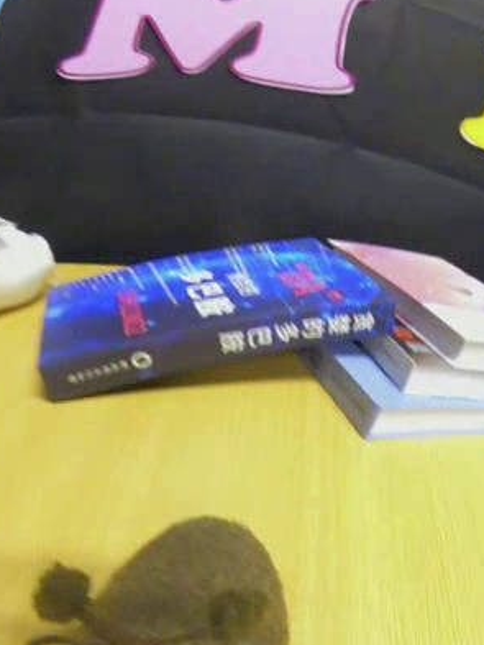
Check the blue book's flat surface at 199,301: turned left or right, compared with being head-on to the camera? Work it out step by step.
Normal (right, down, forward): [-0.09, -0.86, -0.51]
Result: Left

